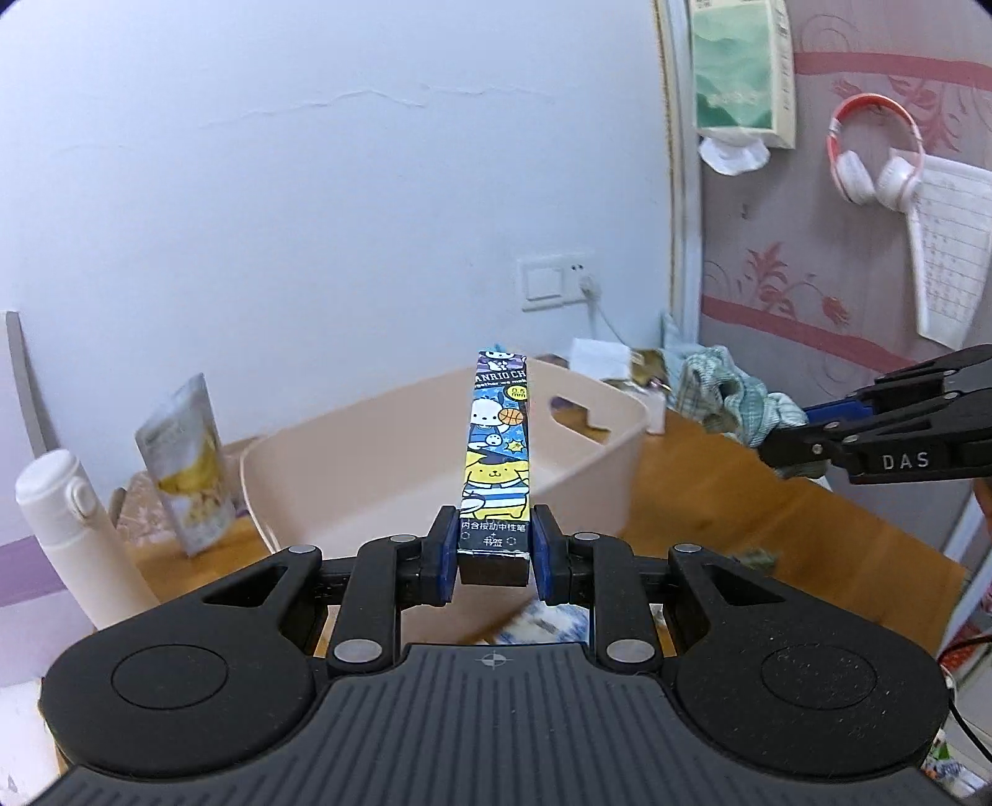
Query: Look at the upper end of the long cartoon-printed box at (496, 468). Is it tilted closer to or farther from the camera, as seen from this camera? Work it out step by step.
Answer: Ends: upper (500, 351); lower (491, 585)
Axis, lower to upper (right, down, forward): (0.03, -0.60, 0.80)
Result: Farther.
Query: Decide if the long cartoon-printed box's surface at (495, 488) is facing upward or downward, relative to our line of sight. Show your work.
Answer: Normal (right, down, forward): (-0.02, -0.80, -0.59)
Result: Up.
